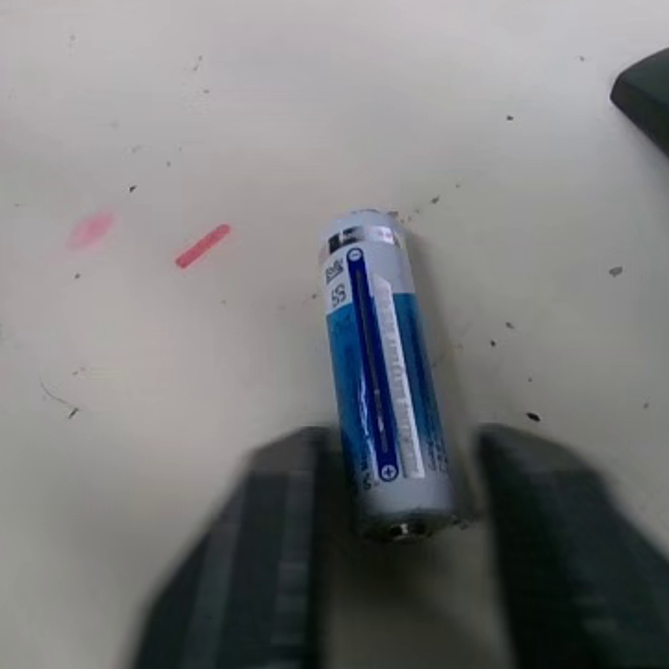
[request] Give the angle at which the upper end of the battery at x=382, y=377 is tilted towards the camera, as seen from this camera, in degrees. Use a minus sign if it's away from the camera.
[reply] -30
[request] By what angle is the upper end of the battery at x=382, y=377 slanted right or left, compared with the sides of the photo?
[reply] 7 degrees left
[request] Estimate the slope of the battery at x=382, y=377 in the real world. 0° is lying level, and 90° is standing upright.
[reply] 1 degree
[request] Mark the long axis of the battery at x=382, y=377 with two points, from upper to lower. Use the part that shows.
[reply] x=361, y=210 and x=403, y=541
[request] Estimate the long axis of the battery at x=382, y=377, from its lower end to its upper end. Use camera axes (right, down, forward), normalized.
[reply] x=-0.08, y=-0.85, z=0.53
